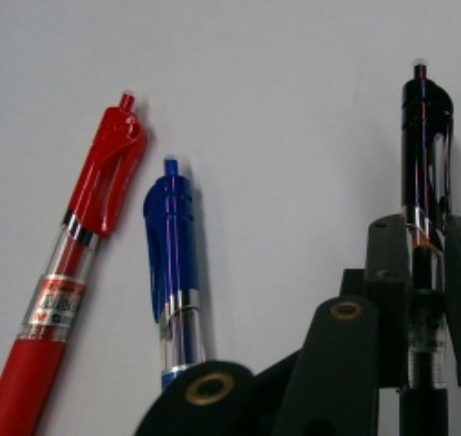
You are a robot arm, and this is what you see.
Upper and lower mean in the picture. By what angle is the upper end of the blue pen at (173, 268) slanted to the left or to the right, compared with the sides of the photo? Left by 4 degrees.
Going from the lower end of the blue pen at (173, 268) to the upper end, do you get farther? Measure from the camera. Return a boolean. True
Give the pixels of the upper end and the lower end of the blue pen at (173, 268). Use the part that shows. (164, 157) and (182, 383)
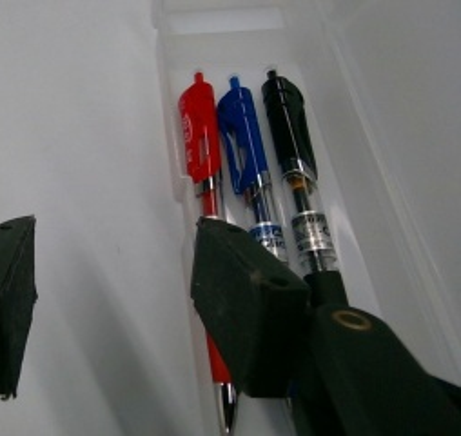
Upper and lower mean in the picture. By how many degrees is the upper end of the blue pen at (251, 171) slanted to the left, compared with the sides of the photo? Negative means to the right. 14
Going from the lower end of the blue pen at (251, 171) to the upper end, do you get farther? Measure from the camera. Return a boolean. True
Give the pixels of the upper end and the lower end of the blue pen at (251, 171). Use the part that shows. (227, 79) and (274, 264)
